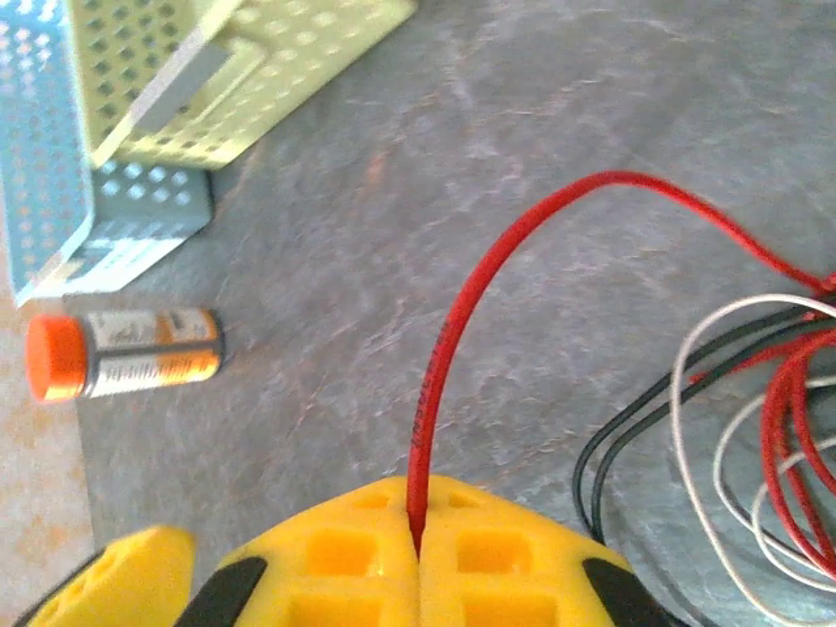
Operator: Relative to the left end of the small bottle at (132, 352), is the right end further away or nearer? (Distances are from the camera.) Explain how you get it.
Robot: Ends: right (222, 342); left (26, 363)
Axis, left to right (right, down, forward): x=0.65, y=-0.06, z=0.76
Result: Further away
